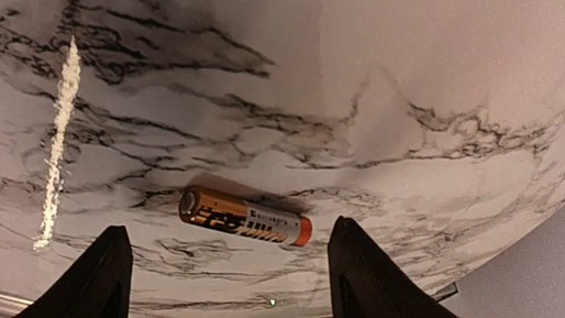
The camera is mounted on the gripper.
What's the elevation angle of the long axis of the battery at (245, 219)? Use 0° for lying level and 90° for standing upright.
1°.
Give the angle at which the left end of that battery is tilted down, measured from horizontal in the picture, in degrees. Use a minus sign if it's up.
-14
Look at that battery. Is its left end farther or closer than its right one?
Closer.
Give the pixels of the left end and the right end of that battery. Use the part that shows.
(180, 201) and (311, 233)
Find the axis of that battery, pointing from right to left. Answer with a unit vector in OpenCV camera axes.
x=-0.72, y=-0.28, z=-0.63
